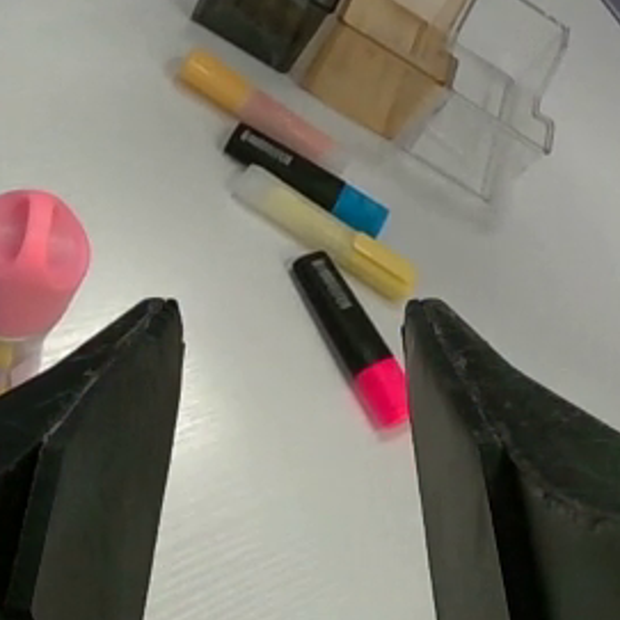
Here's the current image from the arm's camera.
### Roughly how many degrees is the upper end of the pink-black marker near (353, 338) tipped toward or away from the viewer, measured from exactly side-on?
11 degrees away from the viewer

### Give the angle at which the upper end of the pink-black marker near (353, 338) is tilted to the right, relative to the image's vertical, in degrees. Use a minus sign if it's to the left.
-31

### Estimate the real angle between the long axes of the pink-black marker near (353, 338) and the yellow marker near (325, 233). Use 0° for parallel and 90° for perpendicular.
33 degrees

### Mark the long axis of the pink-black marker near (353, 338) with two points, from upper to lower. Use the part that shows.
(304, 256) and (404, 422)

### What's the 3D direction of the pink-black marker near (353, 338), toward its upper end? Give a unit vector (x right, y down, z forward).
x=-0.50, y=-0.83, z=0.24

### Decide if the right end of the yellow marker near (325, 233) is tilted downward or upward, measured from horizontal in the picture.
downward

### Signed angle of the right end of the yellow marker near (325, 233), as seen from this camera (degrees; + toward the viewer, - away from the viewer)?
-3

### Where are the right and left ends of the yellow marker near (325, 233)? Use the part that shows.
(413, 290) and (238, 177)

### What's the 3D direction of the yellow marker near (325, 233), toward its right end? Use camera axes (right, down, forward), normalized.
x=0.84, y=0.54, z=0.09

